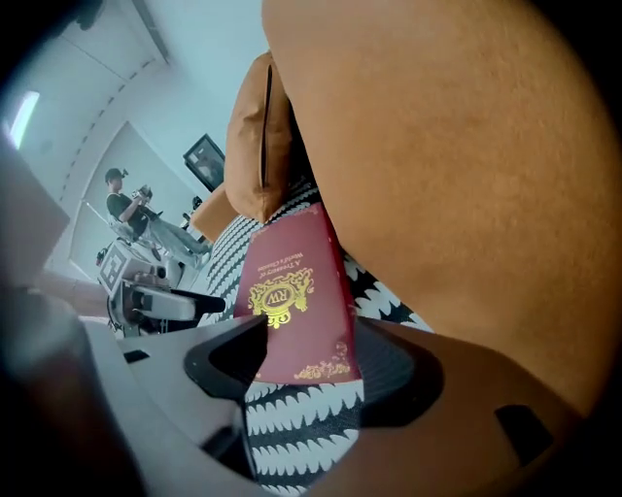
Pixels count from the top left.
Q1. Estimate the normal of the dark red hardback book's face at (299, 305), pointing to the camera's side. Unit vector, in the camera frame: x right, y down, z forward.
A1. x=-0.39, y=-0.58, z=-0.71

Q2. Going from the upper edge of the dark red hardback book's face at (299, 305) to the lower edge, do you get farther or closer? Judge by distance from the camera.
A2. Closer

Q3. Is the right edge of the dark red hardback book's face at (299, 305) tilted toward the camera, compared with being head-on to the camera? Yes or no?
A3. Yes

